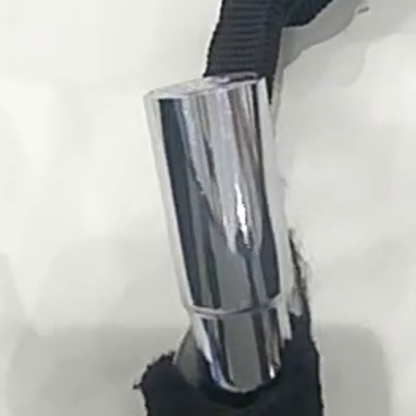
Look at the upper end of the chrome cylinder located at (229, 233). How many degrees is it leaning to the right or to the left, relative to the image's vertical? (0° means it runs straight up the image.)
8° left
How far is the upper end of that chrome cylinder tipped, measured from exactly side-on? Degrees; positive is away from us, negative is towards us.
-12
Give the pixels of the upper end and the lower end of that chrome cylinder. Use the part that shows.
(207, 78) and (251, 392)
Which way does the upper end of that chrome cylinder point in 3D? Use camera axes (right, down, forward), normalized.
(-0.14, -0.98, -0.16)
